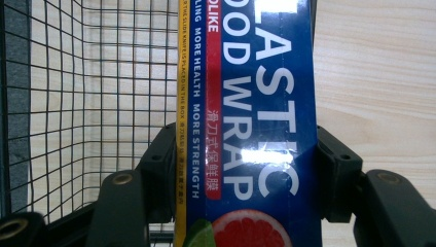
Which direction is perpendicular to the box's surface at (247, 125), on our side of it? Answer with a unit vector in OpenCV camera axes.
(0.08, -0.15, -0.99)

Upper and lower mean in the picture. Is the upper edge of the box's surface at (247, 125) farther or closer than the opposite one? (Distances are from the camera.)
Farther.

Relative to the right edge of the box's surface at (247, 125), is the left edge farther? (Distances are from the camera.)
No.

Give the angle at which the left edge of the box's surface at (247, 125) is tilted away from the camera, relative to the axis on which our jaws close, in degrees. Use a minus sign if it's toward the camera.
-5

